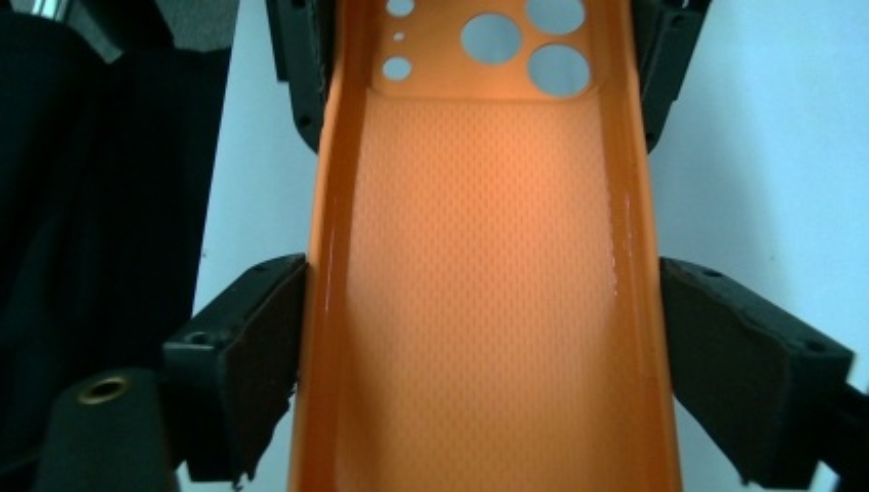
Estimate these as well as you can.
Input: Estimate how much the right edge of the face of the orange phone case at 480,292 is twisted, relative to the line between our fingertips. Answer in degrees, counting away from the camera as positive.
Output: -1
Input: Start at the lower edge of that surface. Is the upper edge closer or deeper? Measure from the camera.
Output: Deeper.
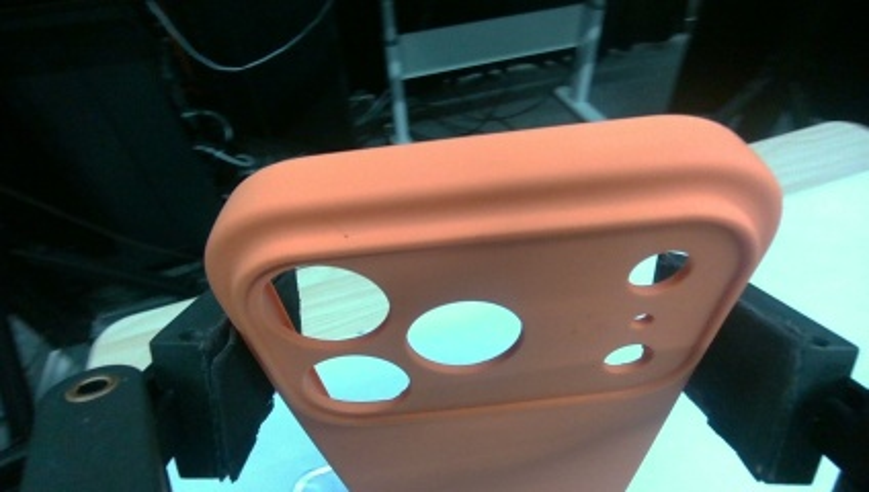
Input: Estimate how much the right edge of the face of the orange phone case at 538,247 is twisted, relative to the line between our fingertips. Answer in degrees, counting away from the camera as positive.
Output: 2
